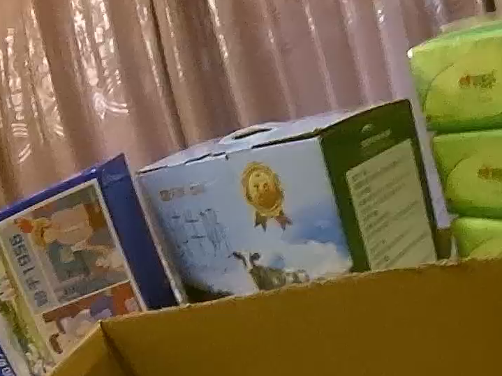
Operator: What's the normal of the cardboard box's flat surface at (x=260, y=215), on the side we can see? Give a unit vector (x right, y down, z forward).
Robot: x=-0.71, y=0.34, z=-0.62
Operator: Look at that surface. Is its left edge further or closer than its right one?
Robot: further
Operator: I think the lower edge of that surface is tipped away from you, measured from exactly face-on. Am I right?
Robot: yes
